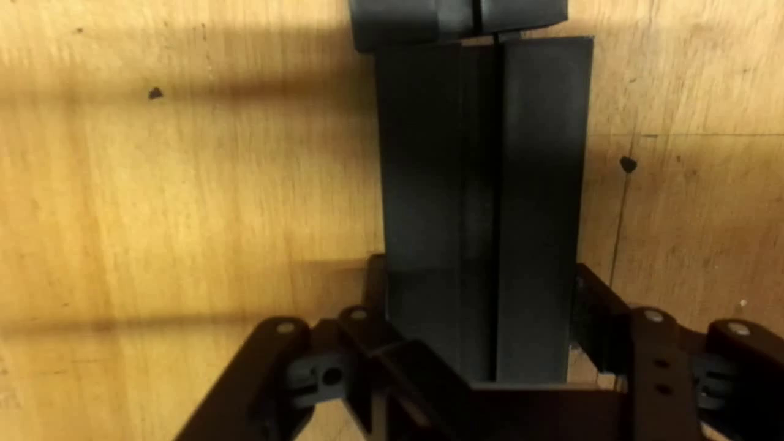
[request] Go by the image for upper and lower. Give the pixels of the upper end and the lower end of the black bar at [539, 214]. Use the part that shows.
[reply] [549, 38] and [530, 386]
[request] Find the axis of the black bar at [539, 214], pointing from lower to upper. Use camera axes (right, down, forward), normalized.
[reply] (-0.05, -0.95, -0.30)
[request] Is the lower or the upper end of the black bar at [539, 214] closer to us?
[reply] upper
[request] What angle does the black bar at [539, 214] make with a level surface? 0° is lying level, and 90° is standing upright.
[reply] 2 degrees
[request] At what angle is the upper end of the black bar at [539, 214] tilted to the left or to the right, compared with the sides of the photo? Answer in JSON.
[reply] {"direction": "right", "degrees": 3}
